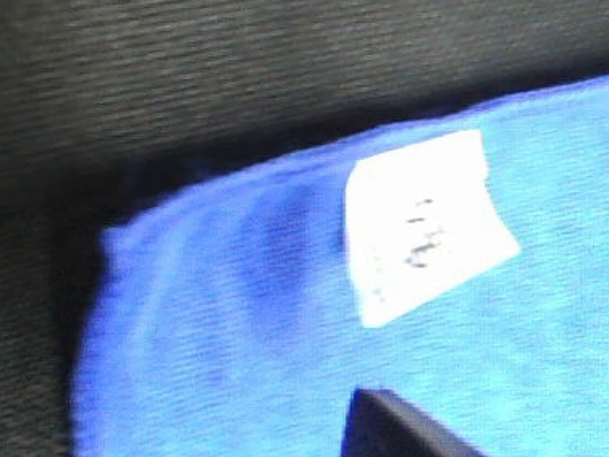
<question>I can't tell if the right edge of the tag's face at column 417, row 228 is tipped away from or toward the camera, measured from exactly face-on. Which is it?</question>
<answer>Away from the camera</answer>
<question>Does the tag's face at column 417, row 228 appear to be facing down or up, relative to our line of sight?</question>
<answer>Down</answer>
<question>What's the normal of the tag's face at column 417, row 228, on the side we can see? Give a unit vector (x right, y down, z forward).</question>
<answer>[0.53, 0.23, -0.81]</answer>
